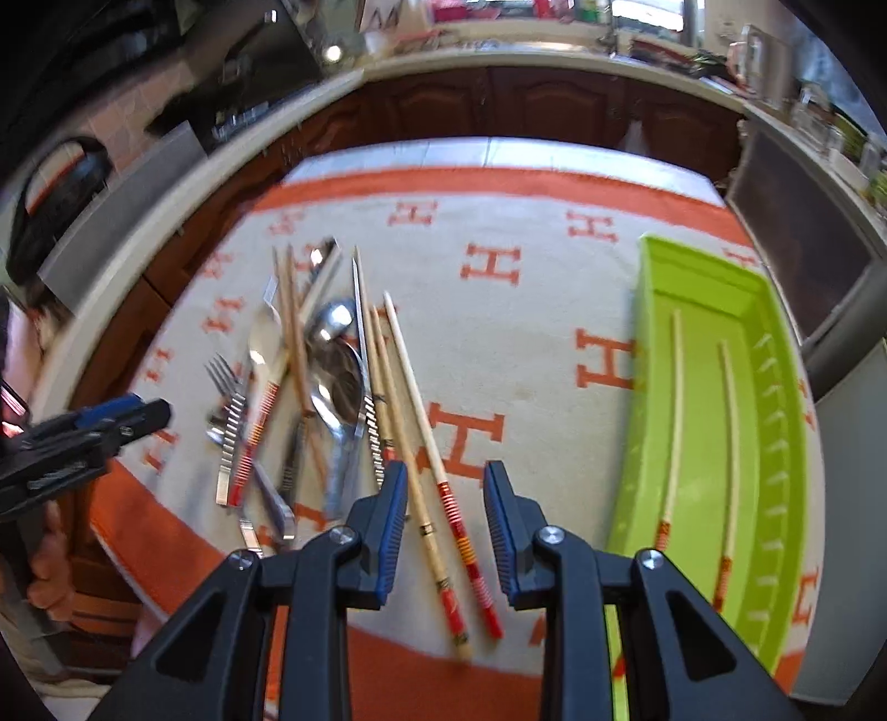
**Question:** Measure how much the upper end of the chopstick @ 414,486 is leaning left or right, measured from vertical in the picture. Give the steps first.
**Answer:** Ends: upper 372,308; lower 467,659
Result: left by 15°

